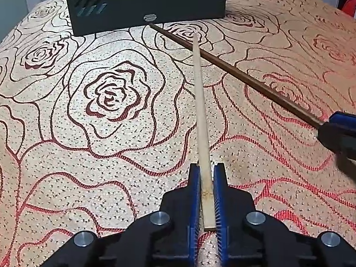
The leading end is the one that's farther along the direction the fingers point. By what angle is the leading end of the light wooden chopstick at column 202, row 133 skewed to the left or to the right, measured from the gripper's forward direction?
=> to the left by 3 degrees
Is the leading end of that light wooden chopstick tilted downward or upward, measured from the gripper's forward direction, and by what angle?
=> upward by 27 degrees
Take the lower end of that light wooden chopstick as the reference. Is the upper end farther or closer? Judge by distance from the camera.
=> farther
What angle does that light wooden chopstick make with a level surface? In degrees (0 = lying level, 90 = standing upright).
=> 0 degrees
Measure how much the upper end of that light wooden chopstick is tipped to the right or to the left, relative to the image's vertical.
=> to the left by 4 degrees
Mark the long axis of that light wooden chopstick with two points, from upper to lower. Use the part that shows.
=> column 194, row 34 and column 209, row 231
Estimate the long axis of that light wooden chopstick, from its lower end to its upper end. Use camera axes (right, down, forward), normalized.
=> x=0.01, y=-0.74, z=0.68
